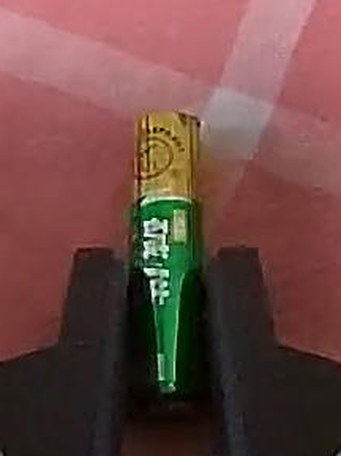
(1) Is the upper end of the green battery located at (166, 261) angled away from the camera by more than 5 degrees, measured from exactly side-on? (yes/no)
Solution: yes
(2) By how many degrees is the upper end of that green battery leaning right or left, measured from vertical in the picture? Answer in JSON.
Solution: {"direction": "left", "degrees": 1}
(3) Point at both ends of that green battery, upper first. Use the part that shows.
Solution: (164, 111) and (168, 411)
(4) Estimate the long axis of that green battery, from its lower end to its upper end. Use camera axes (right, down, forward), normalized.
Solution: [-0.02, -0.88, 0.47]
